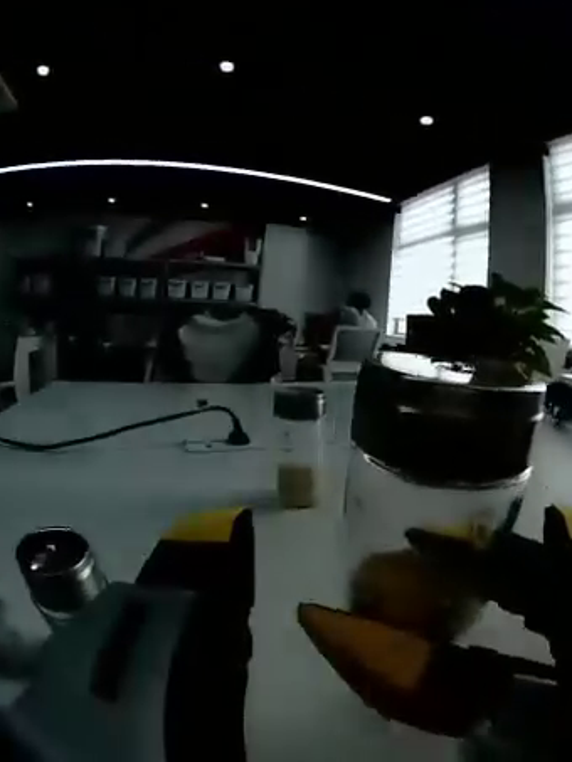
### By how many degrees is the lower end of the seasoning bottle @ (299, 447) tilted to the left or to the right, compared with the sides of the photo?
0 degrees

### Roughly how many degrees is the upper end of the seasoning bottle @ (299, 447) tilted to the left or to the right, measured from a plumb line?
0 degrees

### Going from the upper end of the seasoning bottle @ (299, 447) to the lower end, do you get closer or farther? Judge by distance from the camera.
farther

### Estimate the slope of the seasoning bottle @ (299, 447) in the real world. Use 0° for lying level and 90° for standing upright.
90 degrees

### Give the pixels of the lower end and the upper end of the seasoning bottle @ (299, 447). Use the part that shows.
(300, 507) and (300, 388)

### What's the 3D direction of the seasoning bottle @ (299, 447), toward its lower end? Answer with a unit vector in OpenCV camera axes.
x=-0.03, y=0.99, z=0.15

